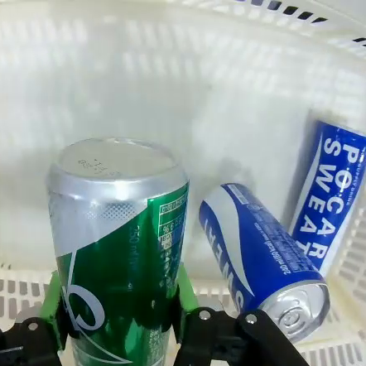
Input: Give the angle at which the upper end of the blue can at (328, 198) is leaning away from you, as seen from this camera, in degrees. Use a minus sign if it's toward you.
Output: -11
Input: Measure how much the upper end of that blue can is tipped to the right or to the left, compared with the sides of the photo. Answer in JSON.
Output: {"direction": "right", "degrees": 15}
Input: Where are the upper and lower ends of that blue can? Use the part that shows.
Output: (343, 126) and (306, 269)
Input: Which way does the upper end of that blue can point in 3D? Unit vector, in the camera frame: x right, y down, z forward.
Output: (0.15, -0.96, -0.25)
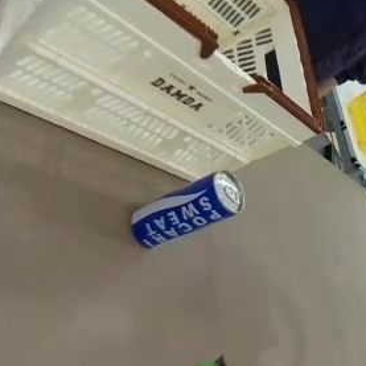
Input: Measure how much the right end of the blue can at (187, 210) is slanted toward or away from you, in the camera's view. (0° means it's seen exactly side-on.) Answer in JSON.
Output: {"direction": "toward", "degrees": 35}
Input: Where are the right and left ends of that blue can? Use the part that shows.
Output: (241, 187) and (133, 235)
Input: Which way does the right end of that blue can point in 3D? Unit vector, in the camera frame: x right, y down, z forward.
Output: (0.76, -0.36, -0.55)
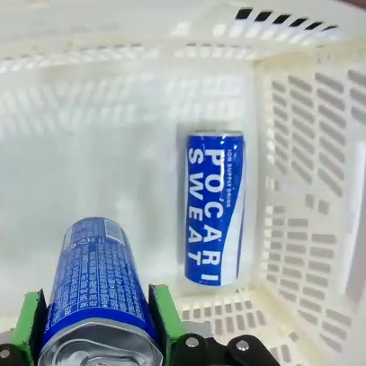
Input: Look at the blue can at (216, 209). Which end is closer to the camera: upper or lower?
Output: Upper.
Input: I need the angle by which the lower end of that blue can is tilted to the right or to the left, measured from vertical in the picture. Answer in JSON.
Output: {"direction": "left", "degrees": 3}
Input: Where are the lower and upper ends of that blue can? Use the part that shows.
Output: (210, 285) and (218, 132)
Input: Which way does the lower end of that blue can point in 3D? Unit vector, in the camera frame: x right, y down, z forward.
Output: (-0.01, 0.99, 0.16)
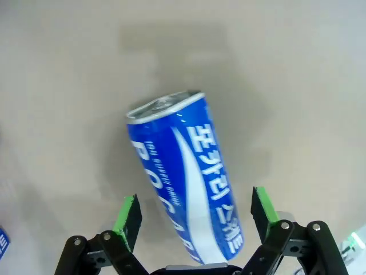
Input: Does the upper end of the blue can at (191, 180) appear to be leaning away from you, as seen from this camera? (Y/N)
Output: N
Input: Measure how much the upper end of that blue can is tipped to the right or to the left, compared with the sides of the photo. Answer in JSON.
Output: {"direction": "left", "degrees": 22}
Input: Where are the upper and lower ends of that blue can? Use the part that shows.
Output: (159, 98) and (224, 262)
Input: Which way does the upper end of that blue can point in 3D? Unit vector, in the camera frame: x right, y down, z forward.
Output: (-0.34, -0.89, -0.29)
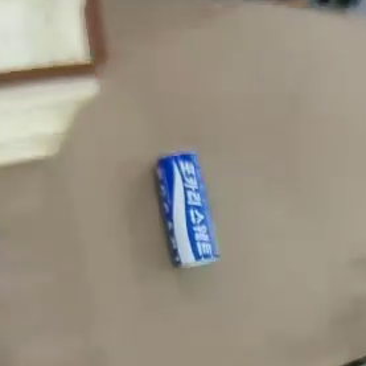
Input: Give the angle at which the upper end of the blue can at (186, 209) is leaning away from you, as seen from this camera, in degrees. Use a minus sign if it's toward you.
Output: 11
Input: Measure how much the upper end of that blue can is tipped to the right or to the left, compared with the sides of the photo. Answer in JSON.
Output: {"direction": "left", "degrees": 13}
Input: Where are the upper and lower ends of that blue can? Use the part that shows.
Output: (173, 153) and (199, 264)
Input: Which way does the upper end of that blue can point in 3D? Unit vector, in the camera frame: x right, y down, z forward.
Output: (-0.23, -0.95, 0.24)
